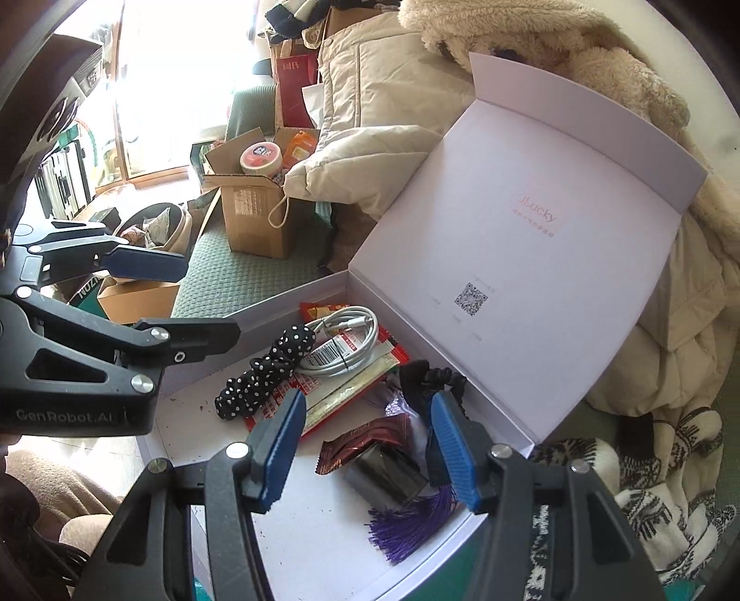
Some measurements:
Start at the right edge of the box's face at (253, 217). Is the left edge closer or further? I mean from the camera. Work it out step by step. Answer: Normal (right, down, forward): (-0.16, 0.70, -0.70)
Result: Further
